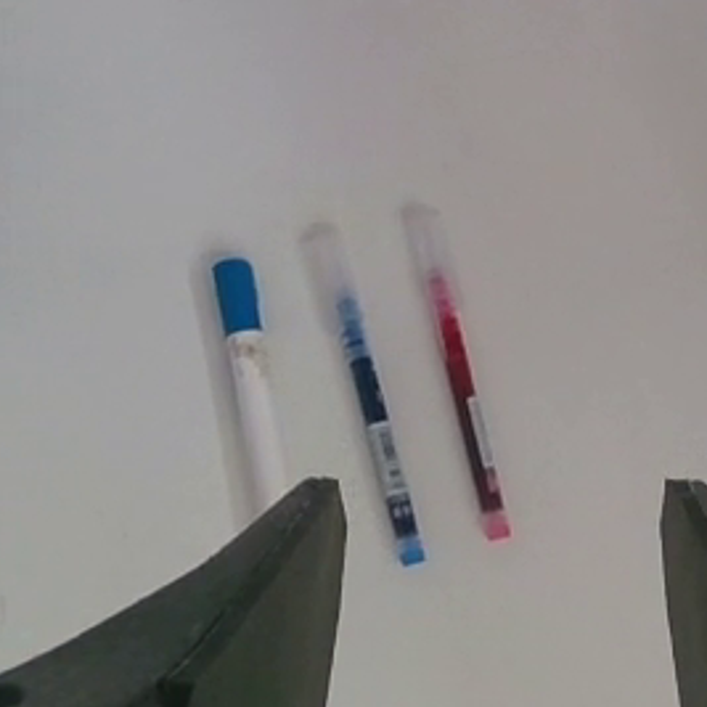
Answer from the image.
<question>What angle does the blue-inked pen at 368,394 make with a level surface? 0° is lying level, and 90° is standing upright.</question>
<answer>3 degrees</answer>
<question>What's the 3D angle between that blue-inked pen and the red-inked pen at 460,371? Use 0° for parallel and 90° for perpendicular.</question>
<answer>4 degrees</answer>
